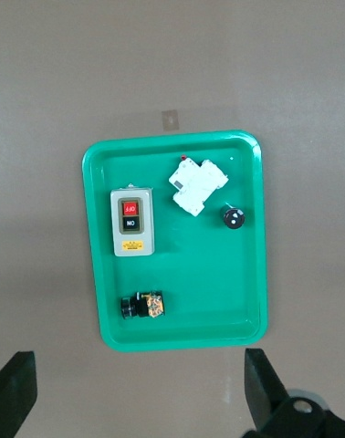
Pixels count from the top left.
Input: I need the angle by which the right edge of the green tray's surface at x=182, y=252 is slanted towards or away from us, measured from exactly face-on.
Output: 0 degrees
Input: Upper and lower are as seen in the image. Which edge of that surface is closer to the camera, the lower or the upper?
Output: the upper edge
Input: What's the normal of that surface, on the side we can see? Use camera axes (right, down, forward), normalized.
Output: x=-0.02, y=0.15, z=-0.99
